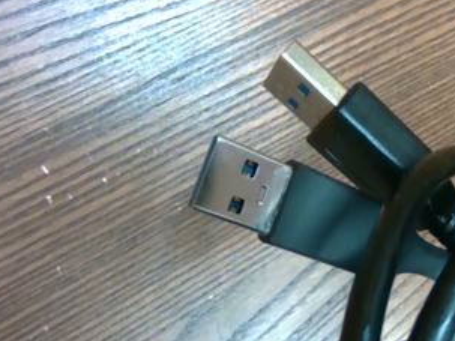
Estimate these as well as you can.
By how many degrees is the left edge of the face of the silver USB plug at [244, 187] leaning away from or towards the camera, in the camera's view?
Towards the camera by 2 degrees.

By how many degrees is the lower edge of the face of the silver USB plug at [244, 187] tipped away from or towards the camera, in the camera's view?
Away from the camera by 3 degrees.

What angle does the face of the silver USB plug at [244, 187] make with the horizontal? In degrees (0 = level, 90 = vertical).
10 degrees.

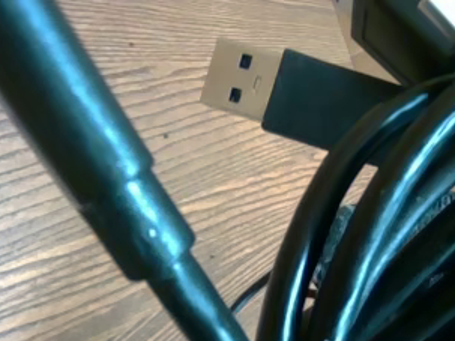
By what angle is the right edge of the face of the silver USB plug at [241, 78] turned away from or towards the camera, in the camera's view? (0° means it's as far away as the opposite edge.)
Towards the camera by 15 degrees.

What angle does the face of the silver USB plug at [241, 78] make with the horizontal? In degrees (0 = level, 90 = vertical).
69 degrees.

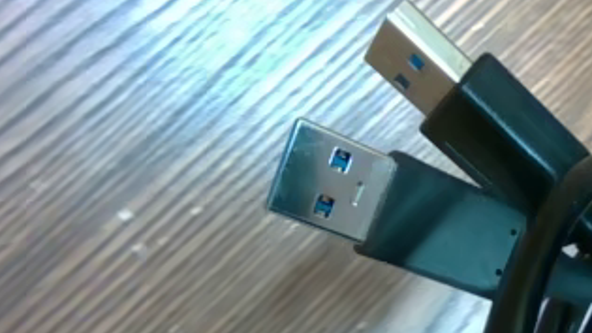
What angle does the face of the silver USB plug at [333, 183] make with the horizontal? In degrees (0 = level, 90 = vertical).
8 degrees.

